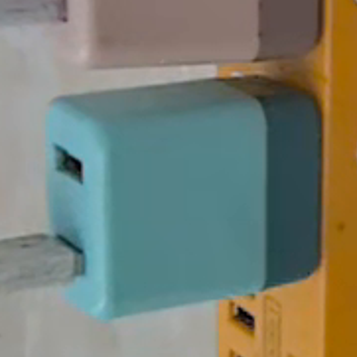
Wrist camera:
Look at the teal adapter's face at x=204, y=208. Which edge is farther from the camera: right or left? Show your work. Normal (right, down, forward): [0.38, 0.27, -0.89]
Result: right
